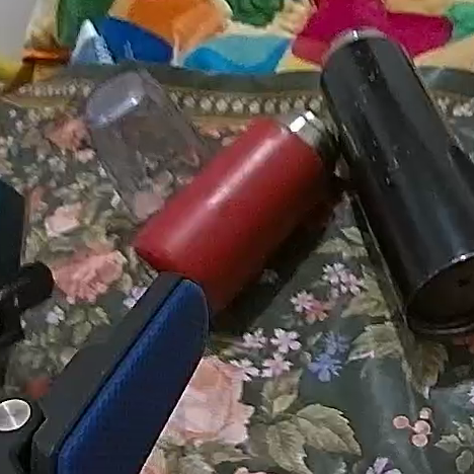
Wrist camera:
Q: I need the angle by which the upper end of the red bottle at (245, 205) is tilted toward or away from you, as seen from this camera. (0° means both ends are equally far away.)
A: 17° away.
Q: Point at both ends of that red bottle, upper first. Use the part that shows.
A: (325, 125) and (166, 285)
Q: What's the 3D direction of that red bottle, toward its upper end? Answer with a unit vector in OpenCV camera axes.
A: x=0.68, y=-0.69, z=0.24
